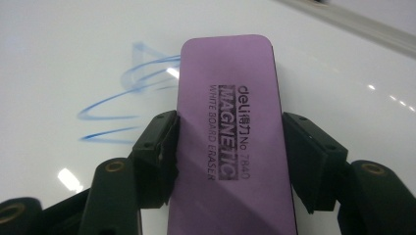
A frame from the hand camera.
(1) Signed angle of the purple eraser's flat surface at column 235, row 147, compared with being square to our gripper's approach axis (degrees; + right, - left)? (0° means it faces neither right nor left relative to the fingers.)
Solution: -7
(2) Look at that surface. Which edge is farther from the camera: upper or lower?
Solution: Upper.
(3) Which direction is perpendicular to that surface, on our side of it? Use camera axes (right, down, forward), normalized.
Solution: [-0.08, -0.33, -0.94]
